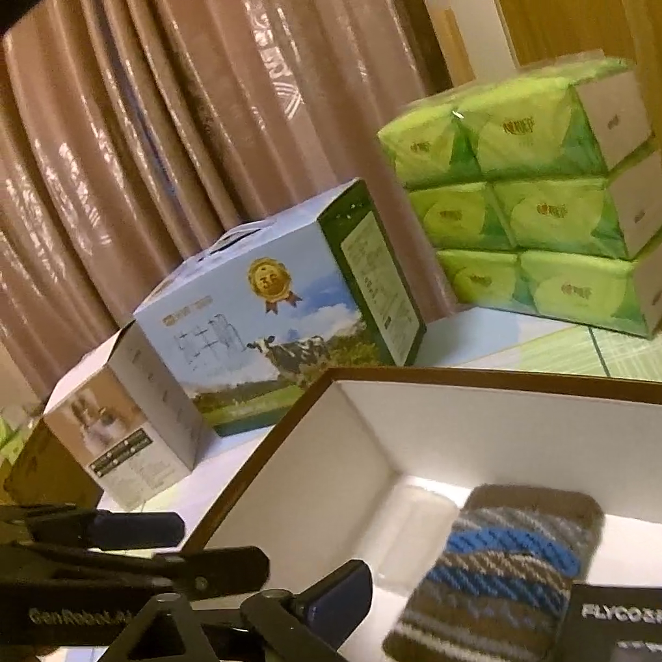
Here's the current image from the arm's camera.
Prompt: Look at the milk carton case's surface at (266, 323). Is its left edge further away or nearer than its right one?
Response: further away

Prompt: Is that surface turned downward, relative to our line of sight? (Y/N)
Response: Y

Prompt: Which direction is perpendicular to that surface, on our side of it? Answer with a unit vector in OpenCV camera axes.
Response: x=-0.33, y=0.53, z=-0.78

